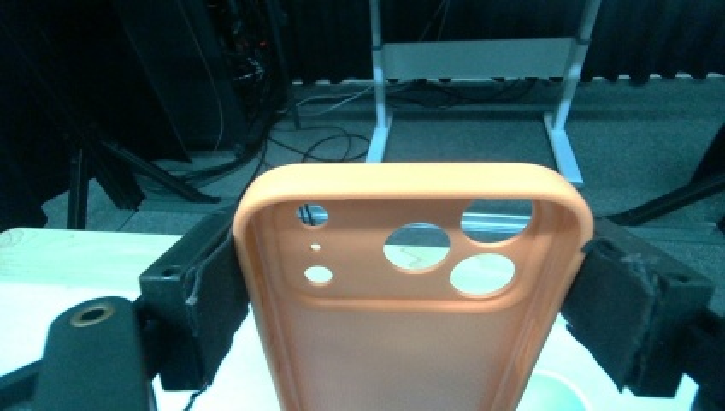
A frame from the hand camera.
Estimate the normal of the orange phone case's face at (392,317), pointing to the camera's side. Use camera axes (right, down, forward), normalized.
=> (-0.03, 0.47, -0.88)
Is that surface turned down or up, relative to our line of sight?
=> down
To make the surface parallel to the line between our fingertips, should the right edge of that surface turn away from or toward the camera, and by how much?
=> turn it away from the camera by 2°
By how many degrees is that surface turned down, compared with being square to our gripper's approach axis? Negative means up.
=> 10
